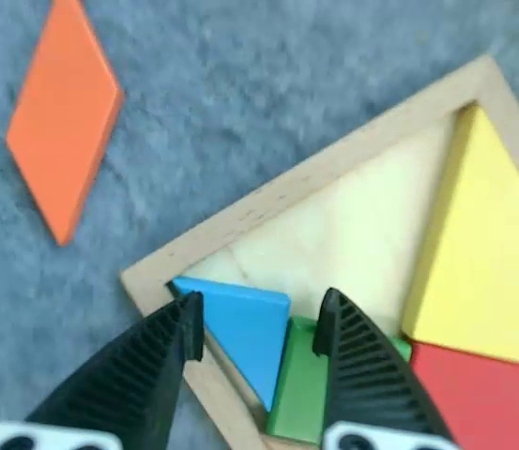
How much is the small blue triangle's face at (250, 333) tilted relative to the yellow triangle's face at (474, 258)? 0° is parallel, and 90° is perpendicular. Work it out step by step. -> Normal (right, down, forward): [0.01, 0.11, -0.99]
Other normal: [0.09, 0.06, -0.99]
Result: 5 deg
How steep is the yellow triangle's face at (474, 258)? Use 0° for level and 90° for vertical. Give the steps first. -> Normal (right, down, forward): [0.09, 0.06, -0.99]
Up: [0.08, 0.06, -1.00]
Result: 0 deg
